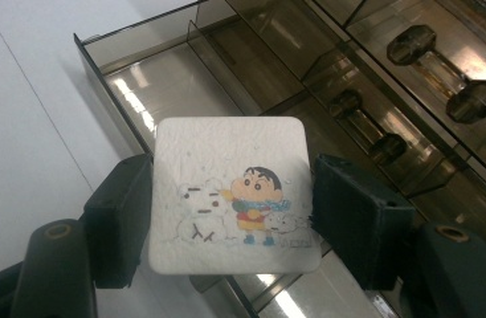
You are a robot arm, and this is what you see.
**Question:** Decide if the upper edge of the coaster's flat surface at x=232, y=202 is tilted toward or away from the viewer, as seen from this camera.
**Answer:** Away from the viewer

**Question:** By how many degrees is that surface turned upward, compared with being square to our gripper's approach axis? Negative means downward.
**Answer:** 38

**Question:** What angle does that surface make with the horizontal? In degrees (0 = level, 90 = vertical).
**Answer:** 10°

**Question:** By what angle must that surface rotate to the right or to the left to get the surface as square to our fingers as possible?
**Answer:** Turn it to the right by 1°

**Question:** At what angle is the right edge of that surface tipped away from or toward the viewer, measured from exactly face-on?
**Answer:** Away from the viewer by 4°

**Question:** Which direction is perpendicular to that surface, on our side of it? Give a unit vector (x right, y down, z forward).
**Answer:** (0.11, -0.35, -0.93)

